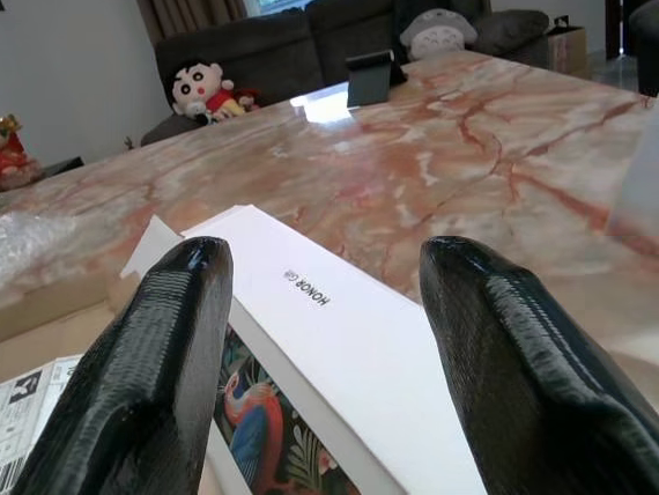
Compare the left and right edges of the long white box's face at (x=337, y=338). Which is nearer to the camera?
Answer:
The right edge
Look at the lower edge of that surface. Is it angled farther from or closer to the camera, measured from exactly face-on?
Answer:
Closer to the camera
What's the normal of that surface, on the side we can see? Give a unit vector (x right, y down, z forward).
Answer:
[-0.26, -0.84, -0.48]
